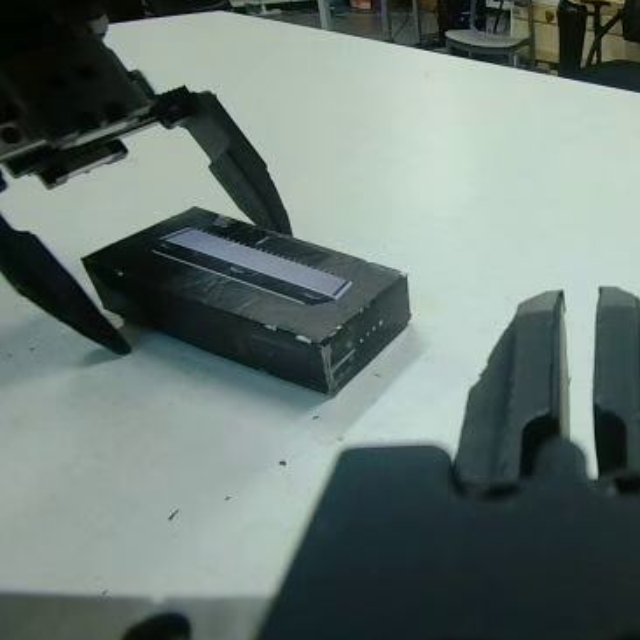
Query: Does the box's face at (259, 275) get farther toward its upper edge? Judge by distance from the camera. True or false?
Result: True.
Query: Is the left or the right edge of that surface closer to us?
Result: Right.
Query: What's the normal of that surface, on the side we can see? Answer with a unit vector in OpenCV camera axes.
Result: [-0.14, -0.78, -0.61]
